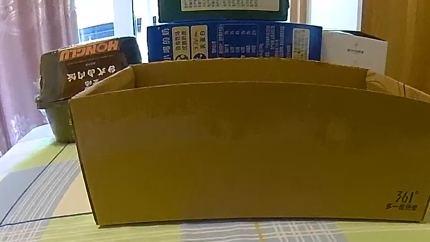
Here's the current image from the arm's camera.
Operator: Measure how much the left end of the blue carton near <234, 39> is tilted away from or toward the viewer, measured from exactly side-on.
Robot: toward the viewer by 8 degrees
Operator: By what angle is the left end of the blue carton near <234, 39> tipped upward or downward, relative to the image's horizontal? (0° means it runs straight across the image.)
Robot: 0 degrees
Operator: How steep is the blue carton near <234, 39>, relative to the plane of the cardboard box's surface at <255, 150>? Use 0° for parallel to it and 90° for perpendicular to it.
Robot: 5 degrees
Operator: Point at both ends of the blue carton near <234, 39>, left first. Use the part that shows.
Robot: <147, 43> and <321, 45>
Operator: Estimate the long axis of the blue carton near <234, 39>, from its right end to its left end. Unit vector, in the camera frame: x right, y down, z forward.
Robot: x=-1.00, y=0.04, z=-0.07
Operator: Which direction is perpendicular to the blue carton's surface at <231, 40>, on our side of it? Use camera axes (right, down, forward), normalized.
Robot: x=0.08, y=0.25, z=-0.97
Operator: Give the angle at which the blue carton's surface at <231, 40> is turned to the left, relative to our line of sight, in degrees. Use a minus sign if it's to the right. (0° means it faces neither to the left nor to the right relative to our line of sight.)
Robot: -7
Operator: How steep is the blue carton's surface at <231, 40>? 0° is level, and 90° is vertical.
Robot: 90 degrees
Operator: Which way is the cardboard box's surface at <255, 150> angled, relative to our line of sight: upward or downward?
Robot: downward
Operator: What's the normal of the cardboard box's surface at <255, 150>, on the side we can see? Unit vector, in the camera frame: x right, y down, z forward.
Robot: x=0.00, y=0.28, z=-0.96
